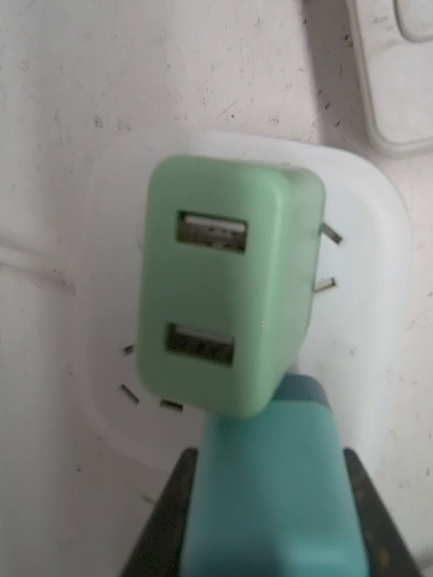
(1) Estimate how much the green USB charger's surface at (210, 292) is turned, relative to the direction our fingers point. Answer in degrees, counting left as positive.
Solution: 13
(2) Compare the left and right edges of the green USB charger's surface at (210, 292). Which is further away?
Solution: Left.
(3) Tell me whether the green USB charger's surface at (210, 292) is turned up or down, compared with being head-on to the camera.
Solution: Down.
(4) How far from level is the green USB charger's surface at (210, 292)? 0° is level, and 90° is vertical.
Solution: 4 degrees.
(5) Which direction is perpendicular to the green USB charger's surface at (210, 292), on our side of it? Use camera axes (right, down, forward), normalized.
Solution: (-0.31, 0.25, -0.92)
